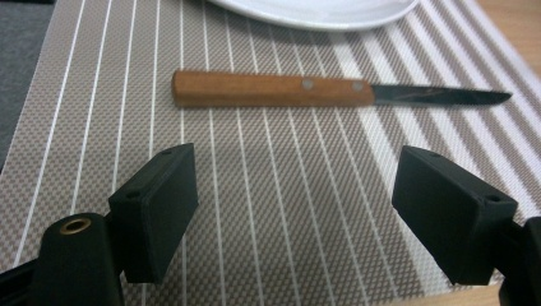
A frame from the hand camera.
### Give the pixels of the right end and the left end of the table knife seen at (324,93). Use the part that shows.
(510,98) and (172,89)

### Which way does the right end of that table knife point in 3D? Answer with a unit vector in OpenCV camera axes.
(0.96, -0.04, 0.29)

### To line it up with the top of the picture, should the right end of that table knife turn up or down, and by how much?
turn it up by 2 degrees

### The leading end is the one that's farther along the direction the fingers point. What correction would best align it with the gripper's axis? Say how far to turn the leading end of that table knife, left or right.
turn it left by 73 degrees

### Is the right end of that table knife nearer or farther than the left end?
farther

